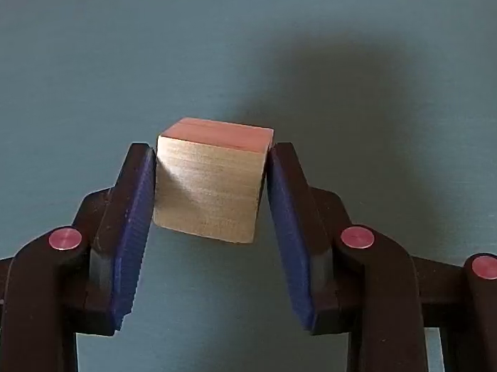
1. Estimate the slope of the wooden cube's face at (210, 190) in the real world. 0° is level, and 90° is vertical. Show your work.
Normal (right, down, forward): x=-0.19, y=0.45, z=-0.87
Up: x=-0.11, y=-0.52, z=-0.85
Result: 58 degrees
